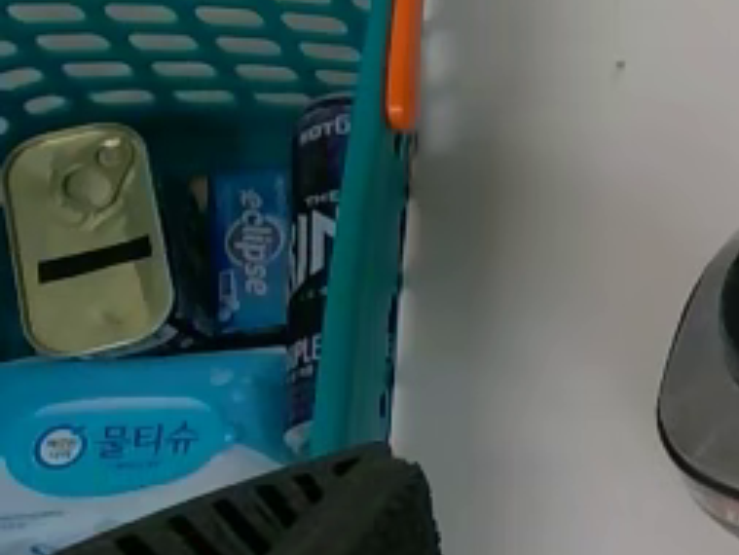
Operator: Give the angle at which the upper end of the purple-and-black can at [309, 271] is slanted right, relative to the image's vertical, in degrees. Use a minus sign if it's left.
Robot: 4
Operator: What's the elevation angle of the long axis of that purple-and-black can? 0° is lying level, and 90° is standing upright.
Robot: 5 deg
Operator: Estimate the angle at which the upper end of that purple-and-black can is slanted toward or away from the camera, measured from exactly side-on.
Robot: 26 deg away
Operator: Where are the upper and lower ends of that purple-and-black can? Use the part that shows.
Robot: [322, 92] and [297, 448]
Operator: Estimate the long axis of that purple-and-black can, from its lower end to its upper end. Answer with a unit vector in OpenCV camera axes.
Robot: [0.06, -0.90, 0.42]
